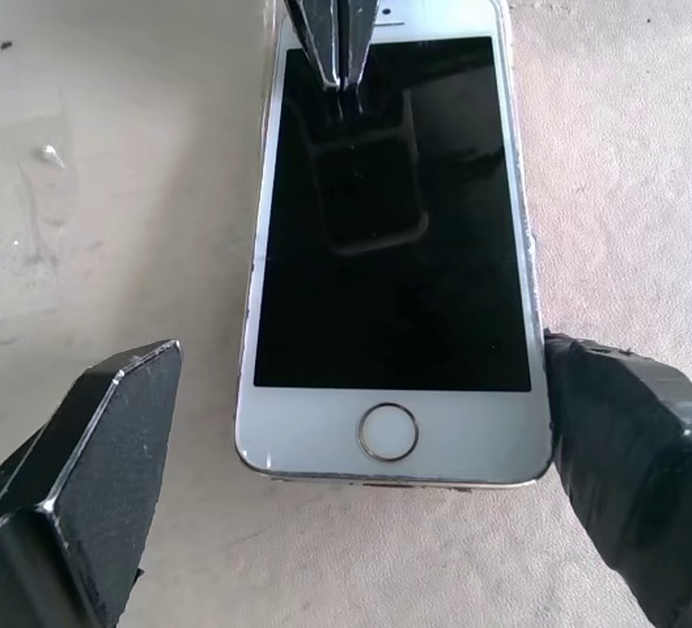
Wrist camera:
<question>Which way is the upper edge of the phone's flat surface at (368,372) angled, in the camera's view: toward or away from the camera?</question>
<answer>away from the camera</answer>
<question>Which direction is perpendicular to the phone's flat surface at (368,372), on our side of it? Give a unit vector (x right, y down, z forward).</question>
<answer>[-0.09, -0.32, -0.94]</answer>
